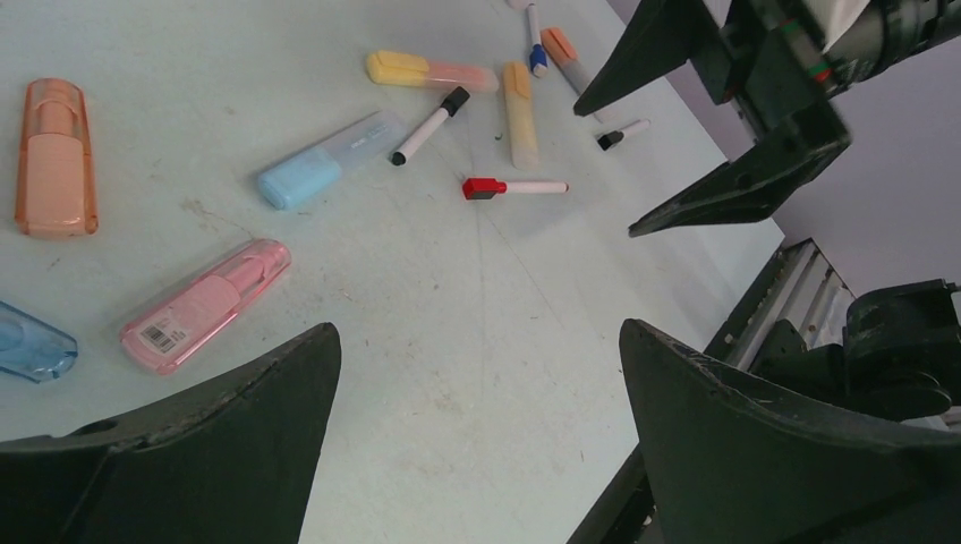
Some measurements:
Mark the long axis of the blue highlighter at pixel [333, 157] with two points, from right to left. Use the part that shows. [400, 119] and [264, 197]
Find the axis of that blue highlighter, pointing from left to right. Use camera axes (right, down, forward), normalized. (0.46, -0.55, 0.70)
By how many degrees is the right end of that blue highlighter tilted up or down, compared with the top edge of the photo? up by 30°
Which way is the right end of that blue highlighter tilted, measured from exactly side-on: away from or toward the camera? away from the camera
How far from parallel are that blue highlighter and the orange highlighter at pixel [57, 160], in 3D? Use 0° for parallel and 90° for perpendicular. 55°
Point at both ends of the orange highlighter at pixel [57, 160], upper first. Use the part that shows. [54, 78] and [58, 238]
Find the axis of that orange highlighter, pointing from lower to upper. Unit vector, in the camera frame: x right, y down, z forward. (-0.31, -0.88, 0.34)
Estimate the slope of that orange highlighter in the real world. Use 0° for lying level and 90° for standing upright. 2°
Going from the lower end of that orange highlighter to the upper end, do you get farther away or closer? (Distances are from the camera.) farther away
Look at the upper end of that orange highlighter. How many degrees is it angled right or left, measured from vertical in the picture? left by 1°
